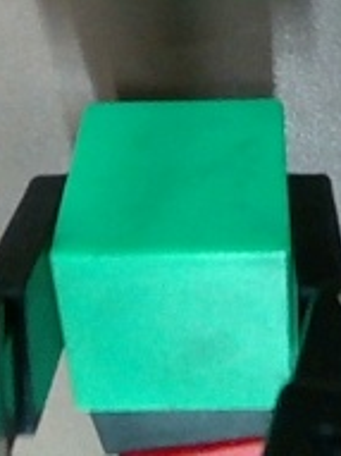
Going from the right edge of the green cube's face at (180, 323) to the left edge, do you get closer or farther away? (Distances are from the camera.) farther away
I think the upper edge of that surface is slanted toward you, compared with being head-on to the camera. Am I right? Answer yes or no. yes
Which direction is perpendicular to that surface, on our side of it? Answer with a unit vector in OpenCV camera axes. x=-0.11, y=0.68, z=-0.73
